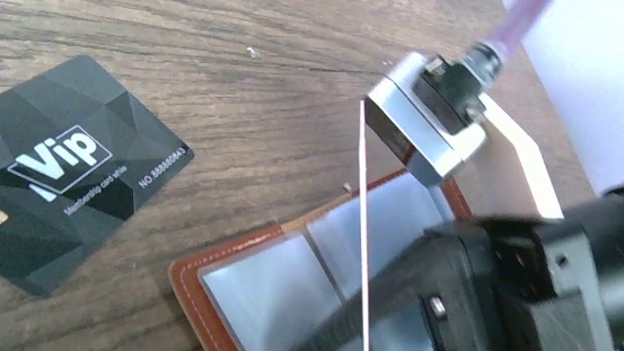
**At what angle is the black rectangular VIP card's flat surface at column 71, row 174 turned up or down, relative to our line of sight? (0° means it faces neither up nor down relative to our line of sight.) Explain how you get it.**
Normal (right, down, forward): (0.58, -0.47, -0.67)
Result: 29 degrees up.

